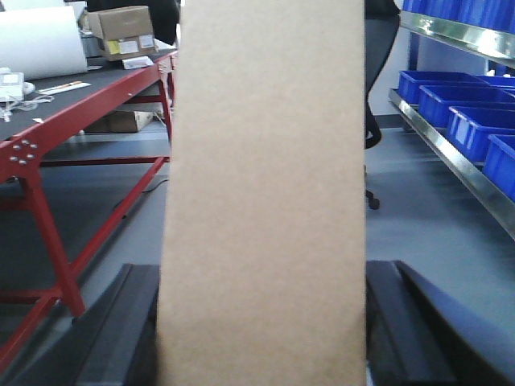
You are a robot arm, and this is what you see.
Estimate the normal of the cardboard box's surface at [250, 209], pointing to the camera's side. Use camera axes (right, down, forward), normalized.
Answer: [-0.01, -0.14, -0.99]
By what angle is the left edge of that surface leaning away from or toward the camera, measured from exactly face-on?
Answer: 2 degrees away from the camera
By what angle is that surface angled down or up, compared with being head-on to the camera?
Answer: 6 degrees up
